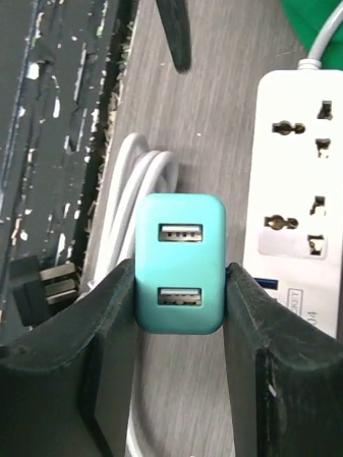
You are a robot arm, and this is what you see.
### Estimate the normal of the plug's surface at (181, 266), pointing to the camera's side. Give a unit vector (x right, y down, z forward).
(-0.05, 0.02, -1.00)

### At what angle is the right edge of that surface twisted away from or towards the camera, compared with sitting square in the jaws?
1° towards the camera

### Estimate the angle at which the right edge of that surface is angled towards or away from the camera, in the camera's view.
1° towards the camera

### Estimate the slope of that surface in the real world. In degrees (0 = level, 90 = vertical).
13°

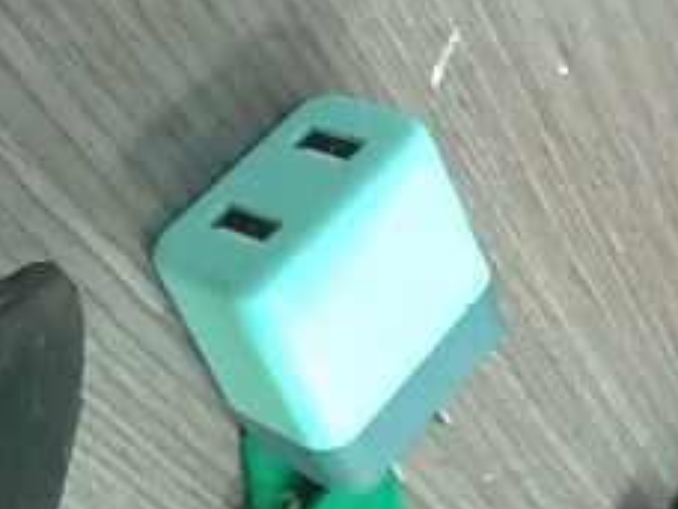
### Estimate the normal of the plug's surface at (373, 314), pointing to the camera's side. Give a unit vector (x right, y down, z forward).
(0.66, 0.24, -0.71)

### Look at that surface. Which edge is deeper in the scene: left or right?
the right edge

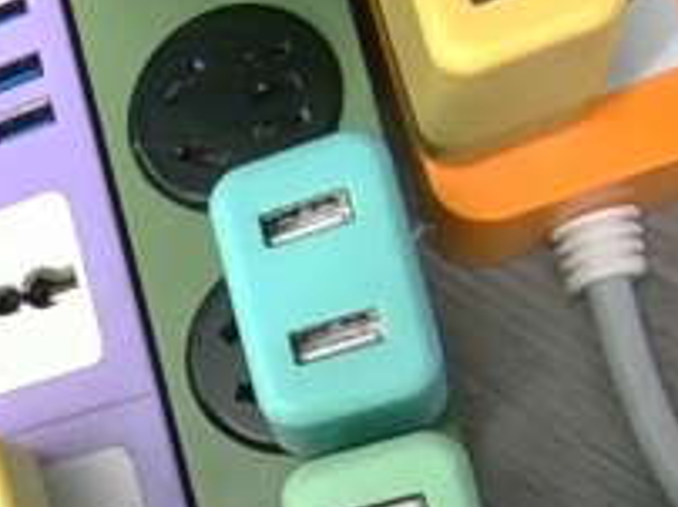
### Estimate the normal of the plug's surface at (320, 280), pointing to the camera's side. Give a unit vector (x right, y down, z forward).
(-0.09, -0.21, -0.97)

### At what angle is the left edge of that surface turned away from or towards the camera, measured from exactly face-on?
6° away from the camera

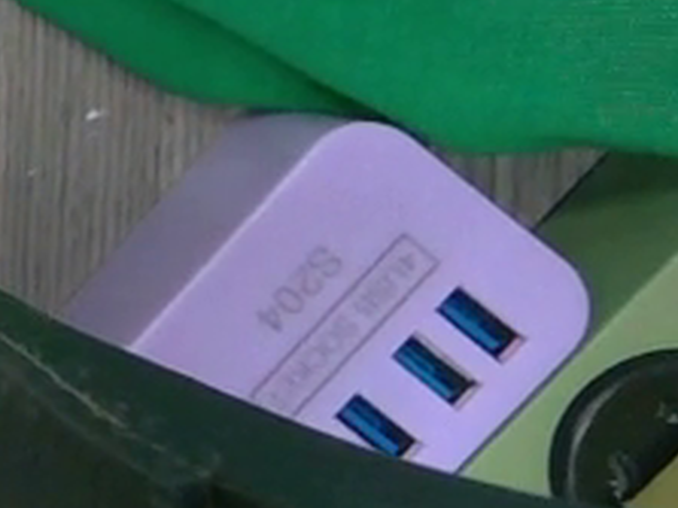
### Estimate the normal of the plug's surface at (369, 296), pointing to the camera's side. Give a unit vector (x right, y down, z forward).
(0.44, 0.16, -0.88)

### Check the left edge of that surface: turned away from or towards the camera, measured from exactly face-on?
towards the camera

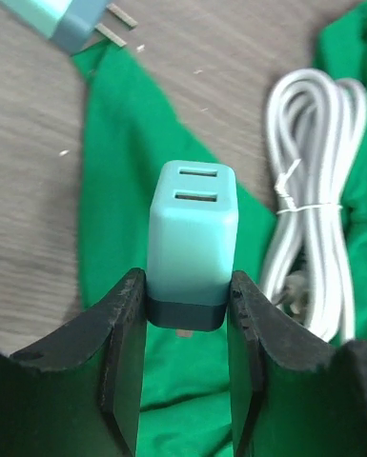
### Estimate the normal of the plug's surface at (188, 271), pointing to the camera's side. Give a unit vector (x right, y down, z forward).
(-0.06, 0.51, -0.86)

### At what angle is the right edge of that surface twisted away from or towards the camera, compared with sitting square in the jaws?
3° towards the camera

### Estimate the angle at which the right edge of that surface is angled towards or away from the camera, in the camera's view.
4° towards the camera

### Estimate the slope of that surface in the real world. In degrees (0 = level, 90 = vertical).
46°

